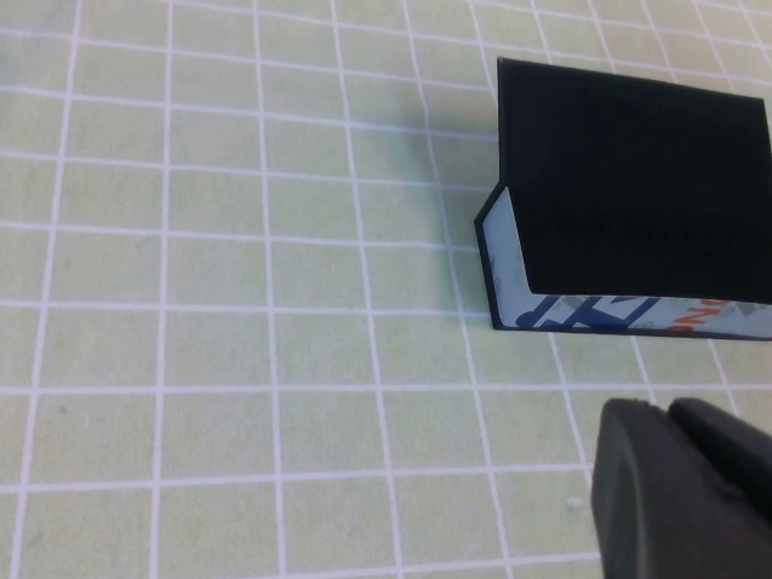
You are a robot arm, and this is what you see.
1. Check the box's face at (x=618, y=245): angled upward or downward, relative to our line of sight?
Up
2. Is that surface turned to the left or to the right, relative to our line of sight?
Right
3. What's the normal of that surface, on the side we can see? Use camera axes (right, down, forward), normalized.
[0.19, -0.33, -0.93]
